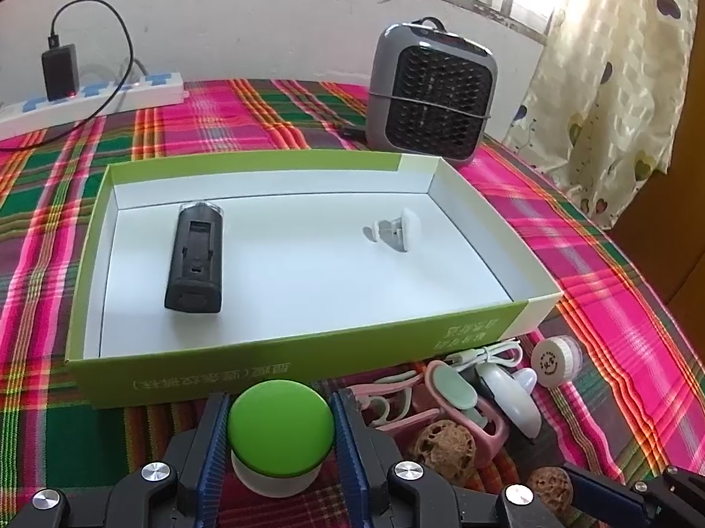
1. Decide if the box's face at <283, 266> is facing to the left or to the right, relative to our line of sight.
Right.
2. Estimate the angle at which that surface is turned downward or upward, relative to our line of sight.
Up by 47 degrees.
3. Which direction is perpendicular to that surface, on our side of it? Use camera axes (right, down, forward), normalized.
x=0.23, y=-0.73, z=-0.64
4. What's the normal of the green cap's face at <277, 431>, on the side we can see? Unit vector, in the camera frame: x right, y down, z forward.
x=0.17, y=-0.66, z=-0.73
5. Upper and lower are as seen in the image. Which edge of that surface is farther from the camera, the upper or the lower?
Upper.
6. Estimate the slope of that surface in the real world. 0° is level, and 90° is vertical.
8 degrees.
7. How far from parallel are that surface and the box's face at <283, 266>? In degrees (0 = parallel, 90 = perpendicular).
7 degrees.
